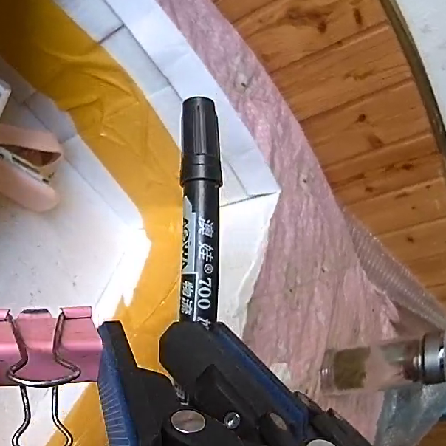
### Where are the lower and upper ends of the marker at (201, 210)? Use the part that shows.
(198, 325) and (197, 96)

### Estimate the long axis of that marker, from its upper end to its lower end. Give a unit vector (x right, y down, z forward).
(0.01, 0.98, -0.19)

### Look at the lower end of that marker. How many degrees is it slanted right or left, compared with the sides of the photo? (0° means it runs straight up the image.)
0°.

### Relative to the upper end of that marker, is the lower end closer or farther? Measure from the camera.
Closer.

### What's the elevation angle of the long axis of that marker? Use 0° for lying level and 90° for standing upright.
6°.

